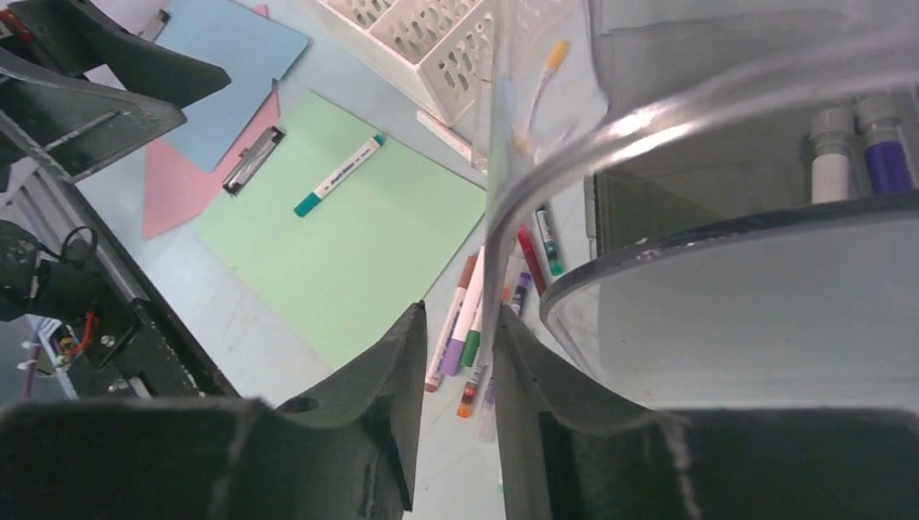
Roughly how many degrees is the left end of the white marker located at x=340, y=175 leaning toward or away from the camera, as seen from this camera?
away by 5 deg
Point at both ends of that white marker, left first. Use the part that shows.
x=297, y=215 and x=382, y=136
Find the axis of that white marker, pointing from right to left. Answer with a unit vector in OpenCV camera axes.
x=-0.74, y=0.67, z=0.02
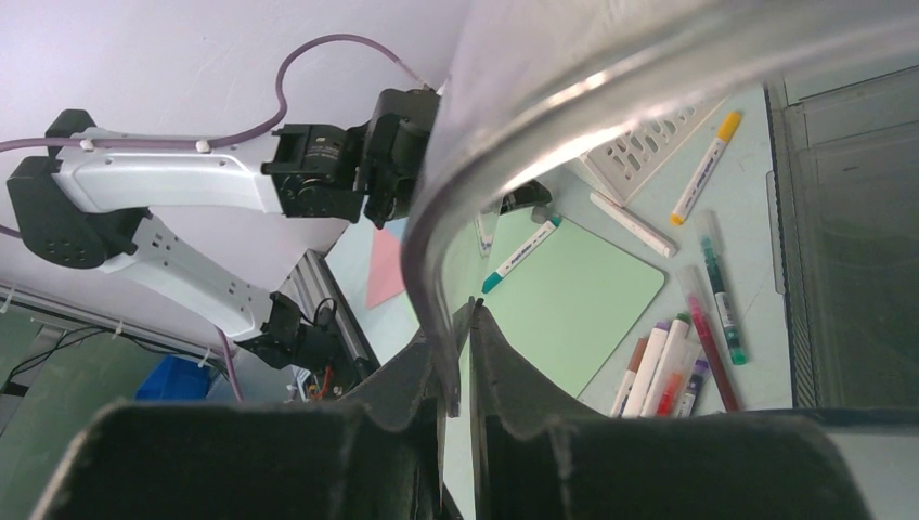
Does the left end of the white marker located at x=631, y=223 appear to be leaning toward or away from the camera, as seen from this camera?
away
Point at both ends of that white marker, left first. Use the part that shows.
x=590, y=194 and x=674, y=254
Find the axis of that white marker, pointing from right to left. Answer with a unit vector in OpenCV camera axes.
x=-0.37, y=-0.52, z=0.77
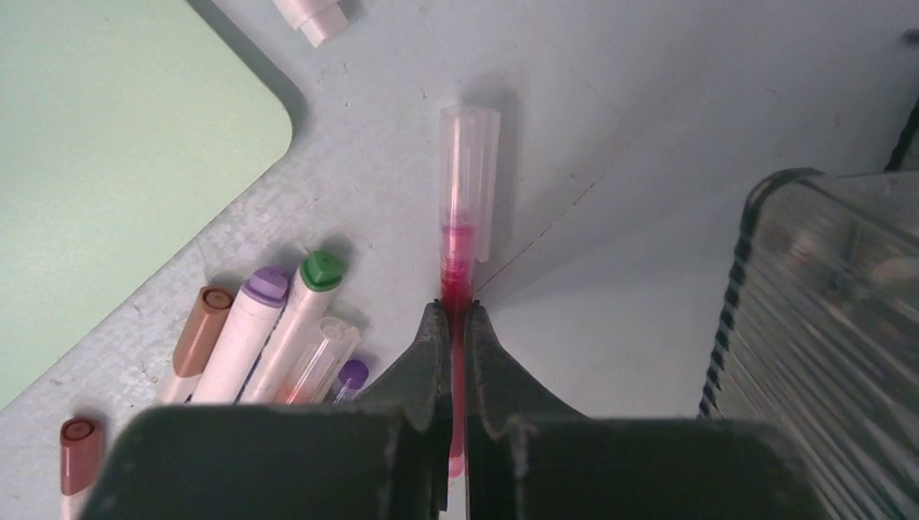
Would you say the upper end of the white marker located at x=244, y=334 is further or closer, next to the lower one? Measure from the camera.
closer
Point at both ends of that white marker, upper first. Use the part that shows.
x=277, y=267 and x=209, y=408
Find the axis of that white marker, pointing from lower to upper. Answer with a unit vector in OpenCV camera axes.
x=0.52, y=-0.76, z=-0.39
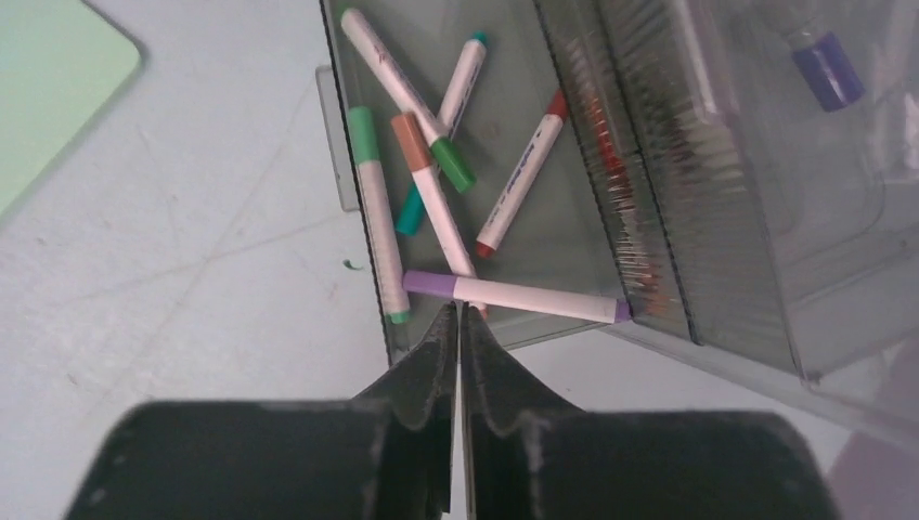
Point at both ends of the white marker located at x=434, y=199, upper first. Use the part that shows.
x=400, y=114 and x=466, y=280
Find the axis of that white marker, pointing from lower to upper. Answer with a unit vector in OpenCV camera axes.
x=-0.36, y=-0.90, z=-0.23
